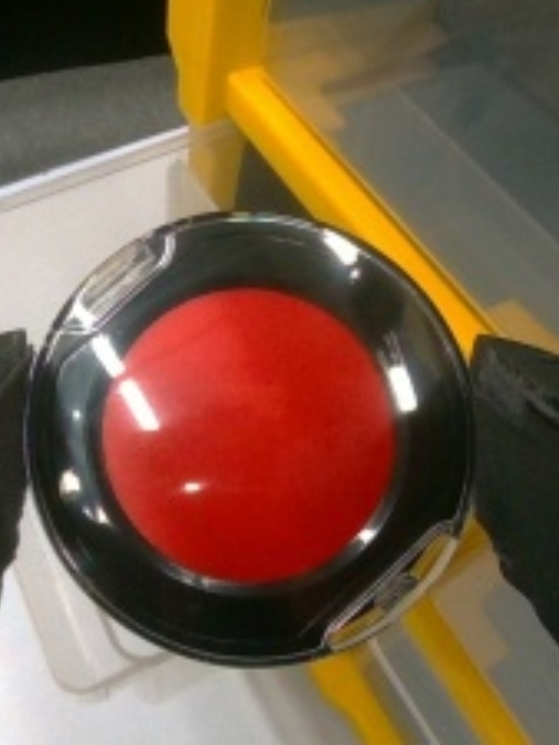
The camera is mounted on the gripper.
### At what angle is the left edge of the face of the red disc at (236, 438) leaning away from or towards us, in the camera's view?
3° towards

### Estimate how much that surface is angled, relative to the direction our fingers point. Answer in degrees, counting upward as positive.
26

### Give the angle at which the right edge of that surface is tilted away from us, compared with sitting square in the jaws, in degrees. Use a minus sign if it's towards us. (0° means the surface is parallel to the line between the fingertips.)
-2

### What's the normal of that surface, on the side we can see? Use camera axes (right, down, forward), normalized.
x=0.12, y=-0.10, z=-0.99

